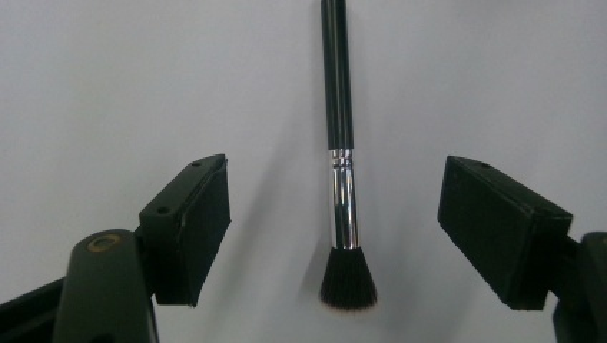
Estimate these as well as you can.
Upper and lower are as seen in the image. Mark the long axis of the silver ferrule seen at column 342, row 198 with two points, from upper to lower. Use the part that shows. column 340, row 149 and column 345, row 248
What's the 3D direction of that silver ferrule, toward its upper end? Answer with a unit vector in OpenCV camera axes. [-0.04, -1.00, 0.06]
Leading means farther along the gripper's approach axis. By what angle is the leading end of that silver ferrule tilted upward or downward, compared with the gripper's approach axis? Upward by 69 deg
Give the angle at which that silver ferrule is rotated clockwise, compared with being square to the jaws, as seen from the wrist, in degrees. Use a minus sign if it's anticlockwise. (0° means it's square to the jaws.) -2
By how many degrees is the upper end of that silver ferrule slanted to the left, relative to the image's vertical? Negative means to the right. 3
